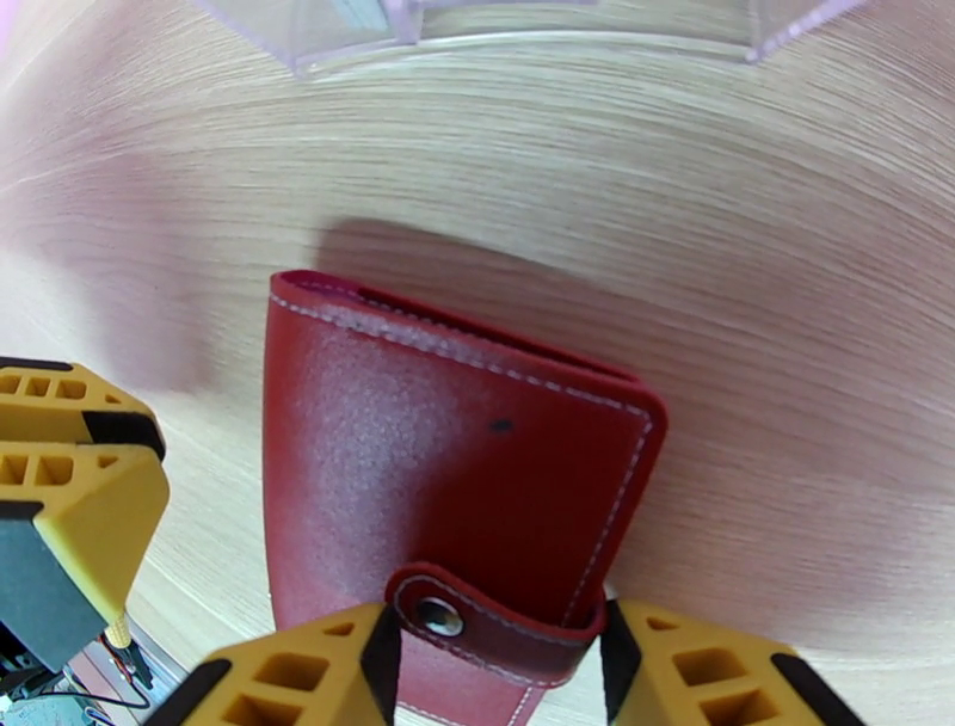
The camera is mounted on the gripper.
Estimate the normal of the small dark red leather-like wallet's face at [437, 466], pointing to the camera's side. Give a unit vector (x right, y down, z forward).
(-0.33, 0.23, -0.92)
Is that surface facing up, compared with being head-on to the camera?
No
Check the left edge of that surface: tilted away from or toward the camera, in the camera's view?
Away from the camera
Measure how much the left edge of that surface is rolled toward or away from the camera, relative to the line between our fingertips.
Away from the camera by 17 degrees
